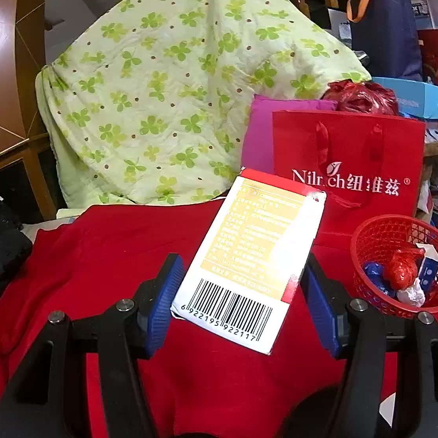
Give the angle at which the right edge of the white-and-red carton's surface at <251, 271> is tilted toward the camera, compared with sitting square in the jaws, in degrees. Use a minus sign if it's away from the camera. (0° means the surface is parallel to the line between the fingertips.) 8
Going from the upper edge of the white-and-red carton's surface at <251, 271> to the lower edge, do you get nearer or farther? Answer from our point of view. Nearer.
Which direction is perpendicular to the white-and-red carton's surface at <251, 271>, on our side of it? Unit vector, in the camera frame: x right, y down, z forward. x=-0.20, y=-0.47, z=-0.86
